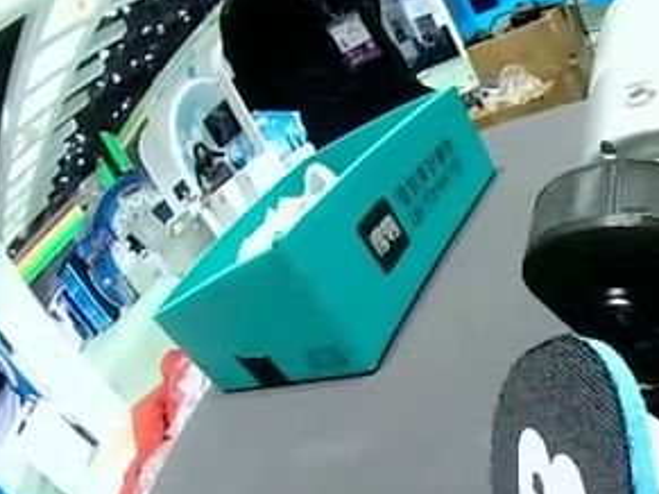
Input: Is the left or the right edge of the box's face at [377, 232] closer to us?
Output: Left
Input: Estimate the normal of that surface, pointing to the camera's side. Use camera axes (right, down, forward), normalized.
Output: (0.63, -0.23, -0.74)
